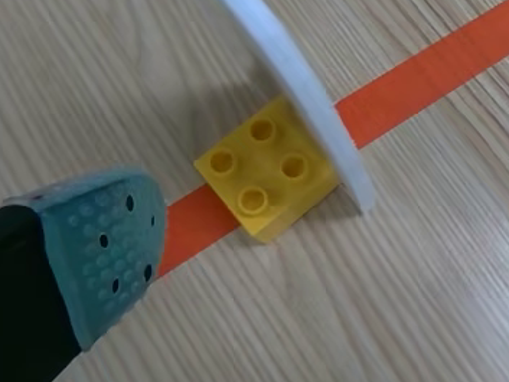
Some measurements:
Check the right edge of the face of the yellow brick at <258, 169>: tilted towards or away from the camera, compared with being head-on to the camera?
towards
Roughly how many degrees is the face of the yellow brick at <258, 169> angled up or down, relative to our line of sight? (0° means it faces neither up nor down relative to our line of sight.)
10 degrees up
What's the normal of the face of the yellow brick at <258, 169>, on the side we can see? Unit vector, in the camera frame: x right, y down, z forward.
[-0.28, -0.14, -0.95]
